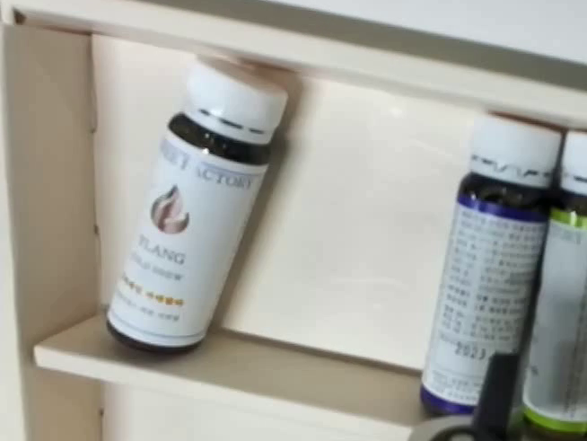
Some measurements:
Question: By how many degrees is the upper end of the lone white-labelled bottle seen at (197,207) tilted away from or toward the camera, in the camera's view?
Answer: toward by 16°

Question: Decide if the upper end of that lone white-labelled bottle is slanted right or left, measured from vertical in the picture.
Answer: right

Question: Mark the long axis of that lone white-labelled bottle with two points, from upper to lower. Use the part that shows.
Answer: (242,66) and (152,350)

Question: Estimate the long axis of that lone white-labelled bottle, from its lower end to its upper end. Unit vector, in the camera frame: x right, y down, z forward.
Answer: (0.32, -0.92, -0.24)

